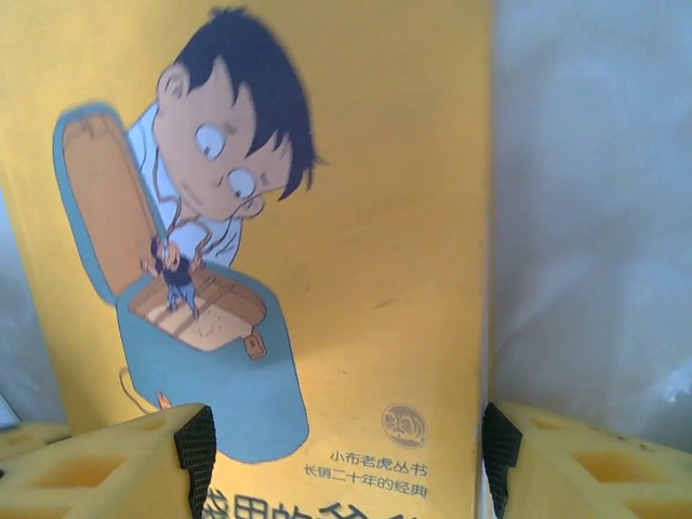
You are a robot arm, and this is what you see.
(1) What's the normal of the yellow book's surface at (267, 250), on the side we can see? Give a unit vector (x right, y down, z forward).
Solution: (-0.38, 0.22, -0.90)
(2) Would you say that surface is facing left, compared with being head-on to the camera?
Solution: yes
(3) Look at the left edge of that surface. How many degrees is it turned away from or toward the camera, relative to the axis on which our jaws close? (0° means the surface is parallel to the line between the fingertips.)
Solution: away by 22 deg
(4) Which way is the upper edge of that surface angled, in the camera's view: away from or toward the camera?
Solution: toward
